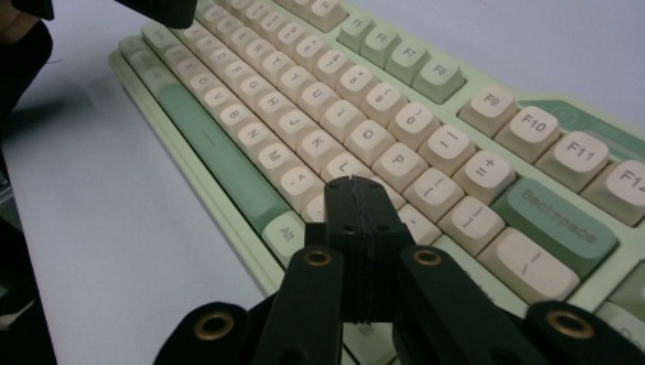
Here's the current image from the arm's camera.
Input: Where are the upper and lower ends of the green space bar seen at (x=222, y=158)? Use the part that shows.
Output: (x=165, y=86) and (x=274, y=222)
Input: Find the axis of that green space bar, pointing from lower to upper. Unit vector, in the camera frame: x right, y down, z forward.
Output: x=-0.62, y=-0.62, z=0.48
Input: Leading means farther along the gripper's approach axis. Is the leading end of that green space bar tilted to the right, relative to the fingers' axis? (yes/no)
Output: No
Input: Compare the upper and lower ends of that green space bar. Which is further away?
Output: Upper
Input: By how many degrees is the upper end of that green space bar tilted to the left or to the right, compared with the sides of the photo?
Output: 39° left
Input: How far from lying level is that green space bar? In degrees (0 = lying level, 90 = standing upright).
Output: 0°
